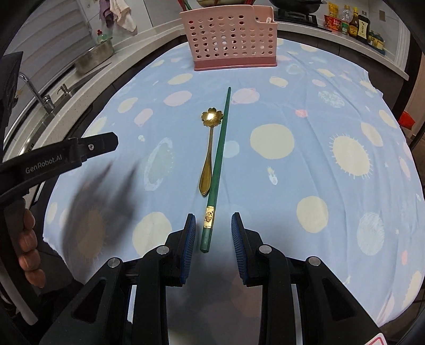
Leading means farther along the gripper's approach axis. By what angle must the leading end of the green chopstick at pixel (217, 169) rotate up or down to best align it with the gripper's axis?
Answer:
Turn it 46 deg down.
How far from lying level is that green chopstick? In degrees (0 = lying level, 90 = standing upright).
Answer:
1 deg.
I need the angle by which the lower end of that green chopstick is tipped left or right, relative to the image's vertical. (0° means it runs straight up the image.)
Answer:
9 deg left.
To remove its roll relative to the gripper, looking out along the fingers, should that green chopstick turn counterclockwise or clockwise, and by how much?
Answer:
Turn it 11 deg counterclockwise.
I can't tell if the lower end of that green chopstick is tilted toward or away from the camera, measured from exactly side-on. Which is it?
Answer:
Toward the camera.
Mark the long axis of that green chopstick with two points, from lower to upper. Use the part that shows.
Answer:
(203, 252) and (229, 87)
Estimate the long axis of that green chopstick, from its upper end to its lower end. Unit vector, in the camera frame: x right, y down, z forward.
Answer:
x=-0.14, y=0.84, z=-0.52
